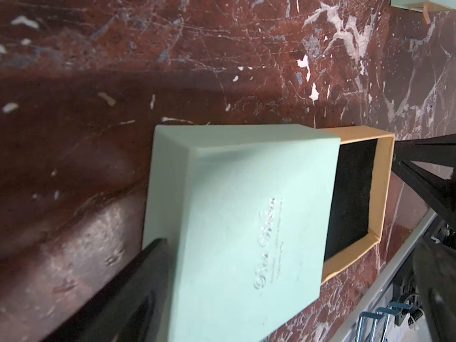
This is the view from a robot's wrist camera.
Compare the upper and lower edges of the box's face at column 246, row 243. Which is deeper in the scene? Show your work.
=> Normal (right, down, forward): (0.54, 0.30, -0.78)
Result: Lower
